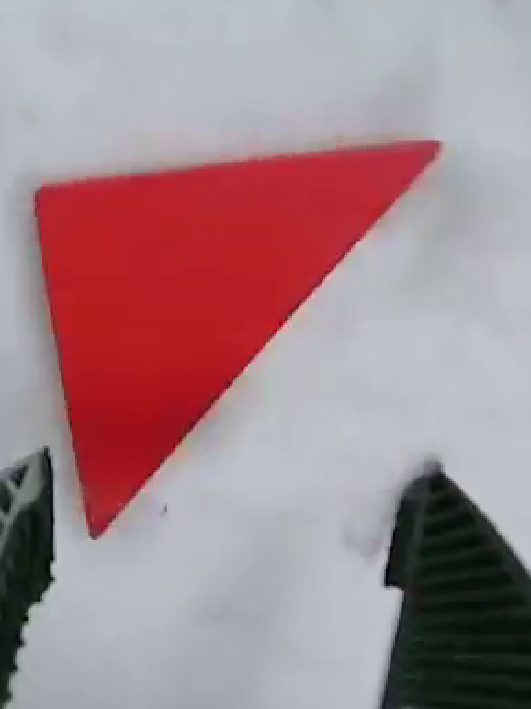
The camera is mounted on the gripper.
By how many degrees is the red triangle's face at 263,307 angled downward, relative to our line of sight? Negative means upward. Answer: 19
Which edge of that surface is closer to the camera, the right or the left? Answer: Left
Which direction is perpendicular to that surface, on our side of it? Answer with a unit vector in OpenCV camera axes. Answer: (0.16, 0.38, -0.91)
